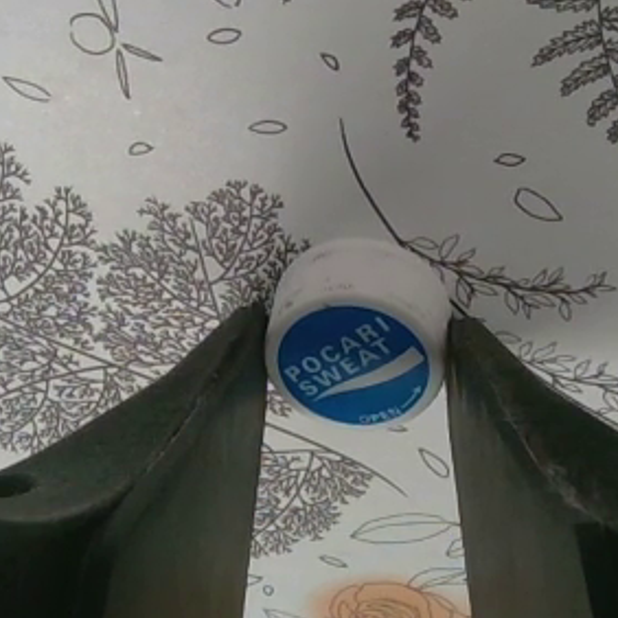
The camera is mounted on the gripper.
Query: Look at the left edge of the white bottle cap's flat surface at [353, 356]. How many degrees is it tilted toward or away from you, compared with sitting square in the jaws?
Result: 2 degrees away from me
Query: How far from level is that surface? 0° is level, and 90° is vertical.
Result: 3 degrees
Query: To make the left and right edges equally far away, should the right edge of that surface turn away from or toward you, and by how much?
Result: turn it 4 degrees away from me
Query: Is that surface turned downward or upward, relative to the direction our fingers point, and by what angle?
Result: 20 degrees upward
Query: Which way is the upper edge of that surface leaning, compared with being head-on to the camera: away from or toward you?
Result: toward me
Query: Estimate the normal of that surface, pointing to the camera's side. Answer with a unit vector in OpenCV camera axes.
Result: [-0.10, 0.58, -0.81]
